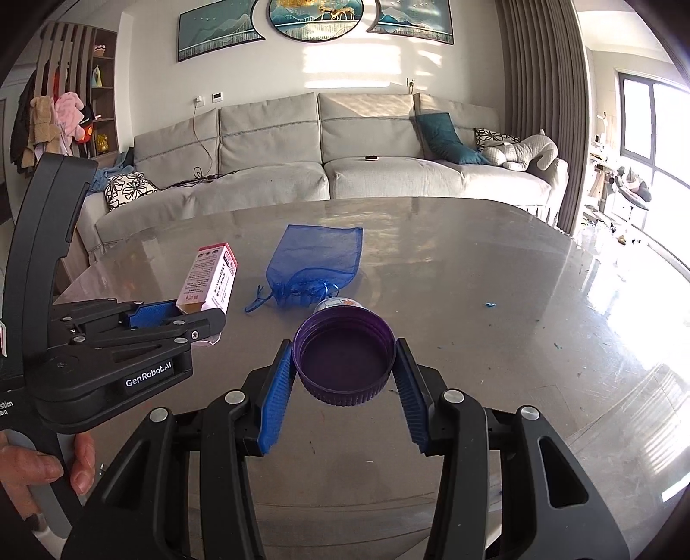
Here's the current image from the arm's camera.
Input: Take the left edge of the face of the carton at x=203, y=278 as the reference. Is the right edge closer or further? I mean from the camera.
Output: closer
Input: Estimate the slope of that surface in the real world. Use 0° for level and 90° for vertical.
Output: 14°
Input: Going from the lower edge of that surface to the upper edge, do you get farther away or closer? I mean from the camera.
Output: farther away
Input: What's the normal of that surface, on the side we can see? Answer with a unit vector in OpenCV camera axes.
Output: x=-0.08, y=-0.69, z=-0.72
